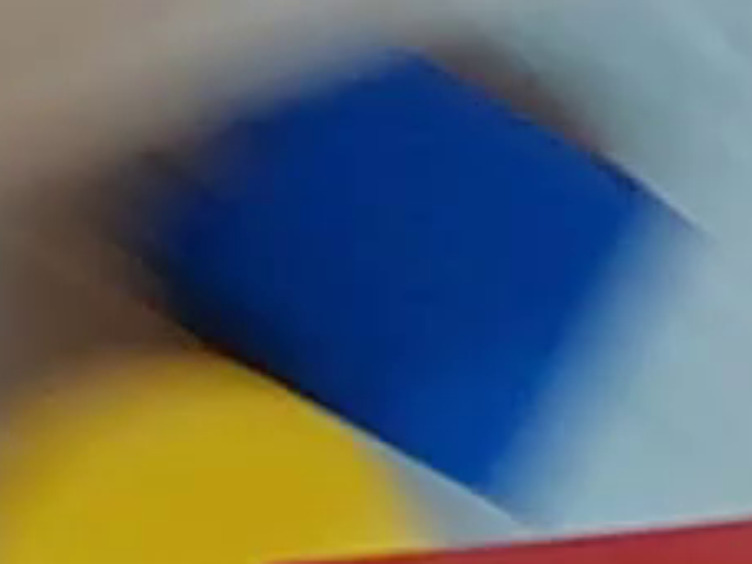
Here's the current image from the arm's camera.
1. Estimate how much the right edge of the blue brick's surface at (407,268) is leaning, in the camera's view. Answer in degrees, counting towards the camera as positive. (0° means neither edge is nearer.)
-6
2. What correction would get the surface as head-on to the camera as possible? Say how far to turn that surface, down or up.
Turn it 1 degree up
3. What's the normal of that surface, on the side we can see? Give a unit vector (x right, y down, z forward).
(0.10, 0.02, -1.00)
